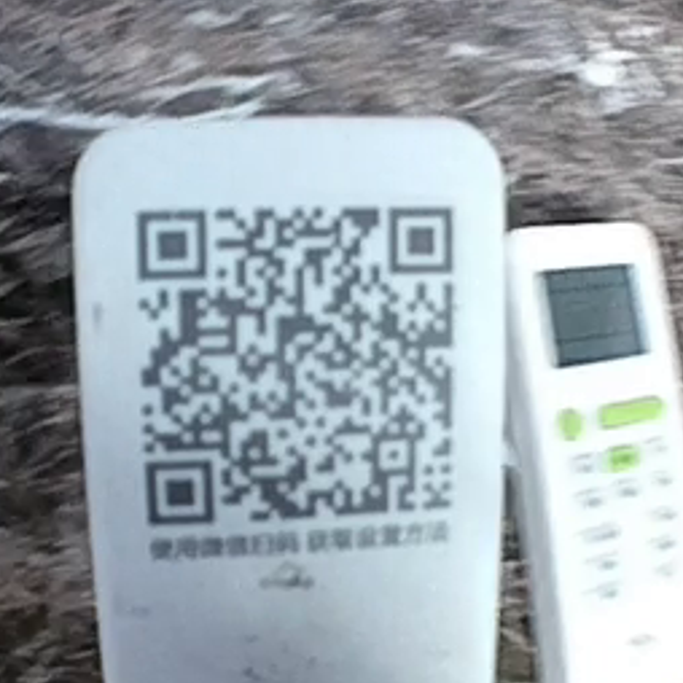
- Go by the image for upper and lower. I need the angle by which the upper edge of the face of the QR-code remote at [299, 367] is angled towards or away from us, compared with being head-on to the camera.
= 8 degrees towards
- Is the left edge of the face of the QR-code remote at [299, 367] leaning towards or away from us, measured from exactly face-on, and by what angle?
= 8 degrees towards
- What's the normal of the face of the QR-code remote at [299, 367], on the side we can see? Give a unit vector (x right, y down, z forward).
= (0.18, 0.10, -0.98)
